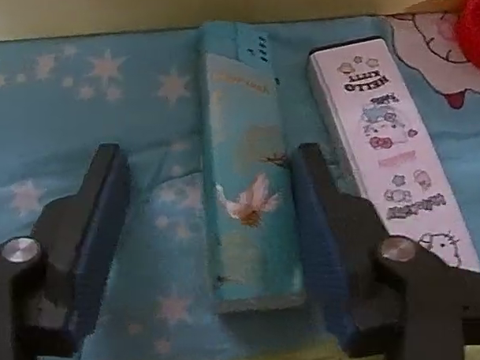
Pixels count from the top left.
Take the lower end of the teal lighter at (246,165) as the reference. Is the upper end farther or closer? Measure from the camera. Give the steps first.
Ends: upper (234,20); lower (256,310)
Axis, lower to upper (right, down, forward): [-0.06, -0.92, 0.39]
Result: Farther

